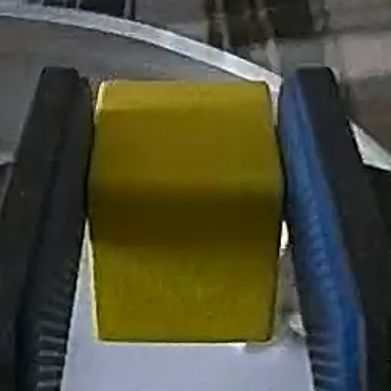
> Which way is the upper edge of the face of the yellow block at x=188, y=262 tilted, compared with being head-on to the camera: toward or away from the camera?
Toward
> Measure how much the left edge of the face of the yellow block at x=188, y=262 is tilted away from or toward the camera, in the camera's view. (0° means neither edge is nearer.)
Toward by 1 deg
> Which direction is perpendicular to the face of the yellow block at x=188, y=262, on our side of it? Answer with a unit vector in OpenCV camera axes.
x=0.02, y=0.65, z=-0.76
